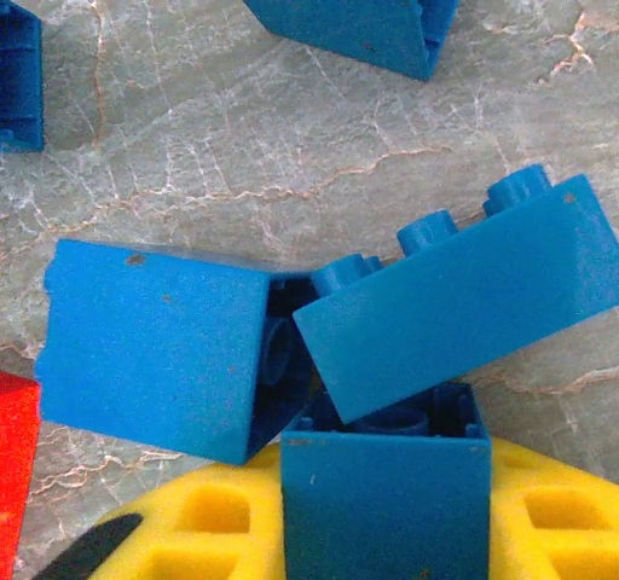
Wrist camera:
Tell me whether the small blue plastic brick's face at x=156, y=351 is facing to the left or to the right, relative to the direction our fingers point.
Left
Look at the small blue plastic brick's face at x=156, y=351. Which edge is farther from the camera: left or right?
Left
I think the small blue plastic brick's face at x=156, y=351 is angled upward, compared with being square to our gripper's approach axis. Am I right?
Yes
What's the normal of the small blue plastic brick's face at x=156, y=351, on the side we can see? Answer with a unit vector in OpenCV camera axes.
(-0.31, 0.05, -0.95)
